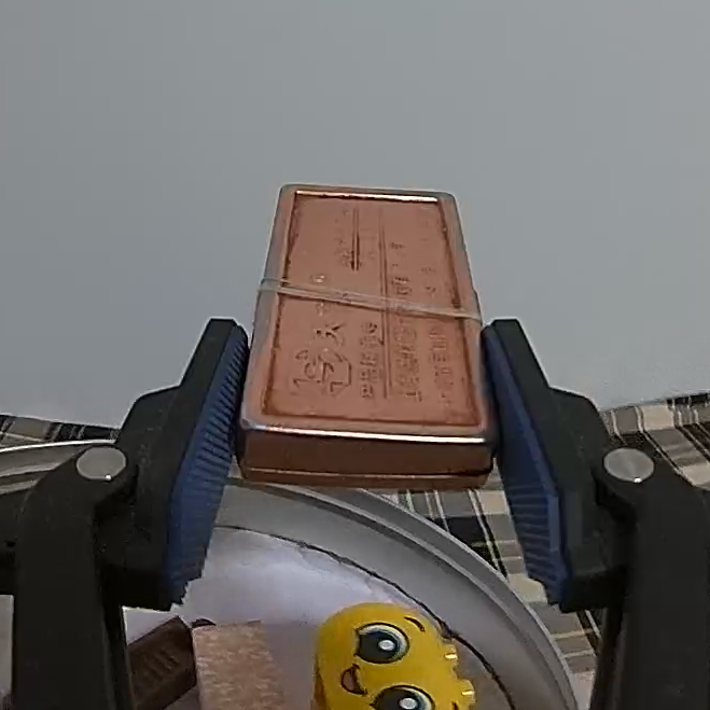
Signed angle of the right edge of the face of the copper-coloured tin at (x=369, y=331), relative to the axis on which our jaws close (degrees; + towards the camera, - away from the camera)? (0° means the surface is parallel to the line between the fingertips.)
-2

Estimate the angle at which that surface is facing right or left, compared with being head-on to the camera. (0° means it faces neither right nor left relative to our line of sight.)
4° right.

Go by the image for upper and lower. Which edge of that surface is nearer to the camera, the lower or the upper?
Lower.

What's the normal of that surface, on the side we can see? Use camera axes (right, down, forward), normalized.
x=0.04, y=-0.66, z=-0.75

